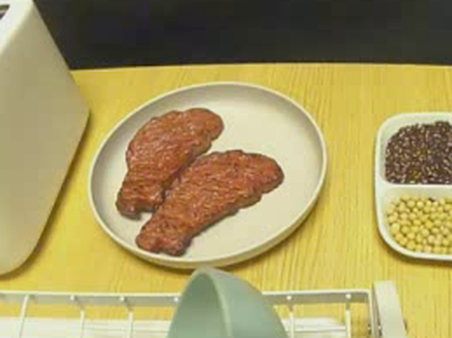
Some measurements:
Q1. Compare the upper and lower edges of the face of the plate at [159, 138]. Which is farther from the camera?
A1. upper

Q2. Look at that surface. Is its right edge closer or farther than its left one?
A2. closer

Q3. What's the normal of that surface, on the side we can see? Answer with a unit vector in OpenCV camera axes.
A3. [-0.13, -0.60, -0.79]

